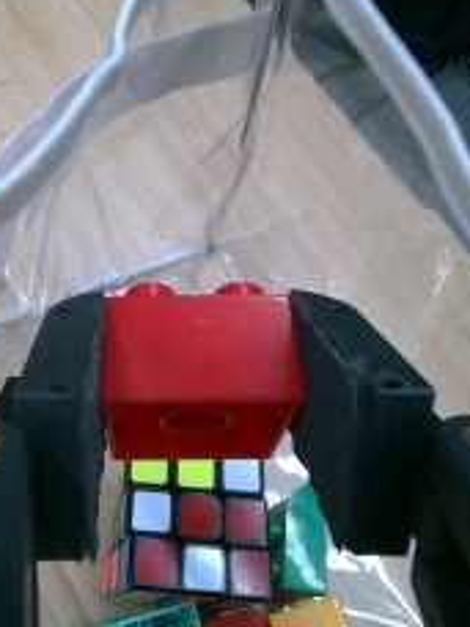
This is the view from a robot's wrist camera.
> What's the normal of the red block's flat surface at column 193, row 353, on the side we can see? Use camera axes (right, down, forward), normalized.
(0.11, -0.53, -0.84)
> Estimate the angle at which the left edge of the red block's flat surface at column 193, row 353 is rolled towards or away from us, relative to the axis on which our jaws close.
Away by 1°.
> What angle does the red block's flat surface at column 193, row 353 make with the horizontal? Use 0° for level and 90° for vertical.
11°.
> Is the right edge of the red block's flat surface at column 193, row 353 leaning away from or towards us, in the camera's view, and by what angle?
Away by 3°.
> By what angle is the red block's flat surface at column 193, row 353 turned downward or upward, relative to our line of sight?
Up by 29°.
